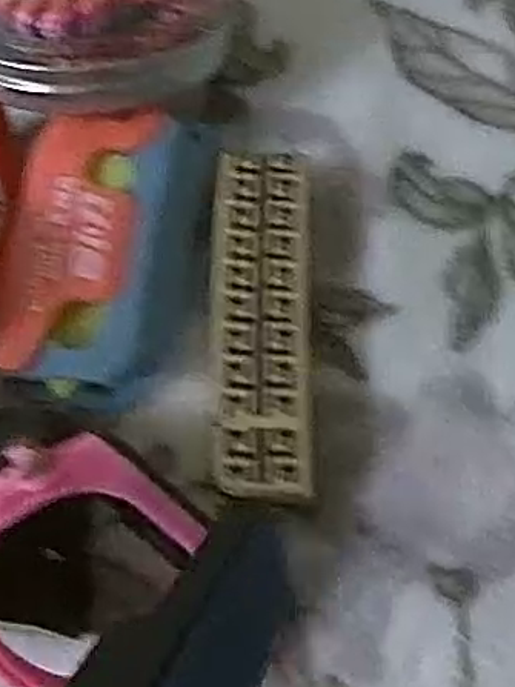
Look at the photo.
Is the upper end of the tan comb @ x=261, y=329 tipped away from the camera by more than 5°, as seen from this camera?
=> Yes.
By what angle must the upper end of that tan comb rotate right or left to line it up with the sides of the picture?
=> Turn it left by 2°.
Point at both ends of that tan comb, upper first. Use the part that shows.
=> x=271, y=152 and x=260, y=506
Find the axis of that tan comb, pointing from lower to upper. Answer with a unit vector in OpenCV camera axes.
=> [0.03, -0.93, 0.37]
